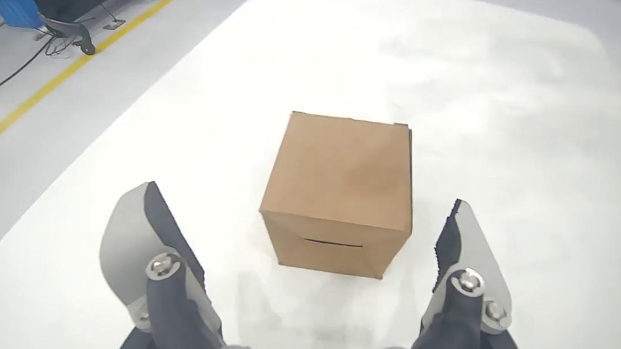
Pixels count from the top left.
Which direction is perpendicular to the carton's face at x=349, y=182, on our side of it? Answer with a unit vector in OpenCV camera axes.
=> [0.00, -0.56, -0.83]
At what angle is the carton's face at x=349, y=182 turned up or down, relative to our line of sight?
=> 33 degrees up
